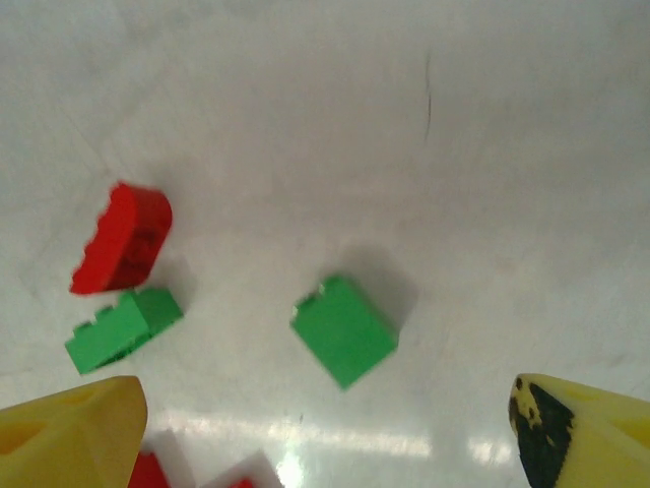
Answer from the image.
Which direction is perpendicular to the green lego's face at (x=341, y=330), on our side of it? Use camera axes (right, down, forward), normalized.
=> x=-0.17, y=-0.03, z=-0.99
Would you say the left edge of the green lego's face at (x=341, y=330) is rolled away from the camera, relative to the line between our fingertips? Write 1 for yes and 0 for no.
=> 1
